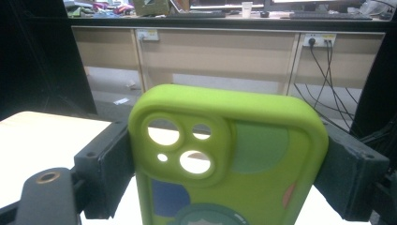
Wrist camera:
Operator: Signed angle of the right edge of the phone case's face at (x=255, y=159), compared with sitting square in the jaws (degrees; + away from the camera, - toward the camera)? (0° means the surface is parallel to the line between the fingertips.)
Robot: -7
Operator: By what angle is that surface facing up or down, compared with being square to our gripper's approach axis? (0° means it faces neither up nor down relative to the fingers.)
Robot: Down by 4 degrees.
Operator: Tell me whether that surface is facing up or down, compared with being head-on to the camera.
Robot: Down.
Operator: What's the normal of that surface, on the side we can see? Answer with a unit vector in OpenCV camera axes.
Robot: x=-0.11, y=0.36, z=-0.93
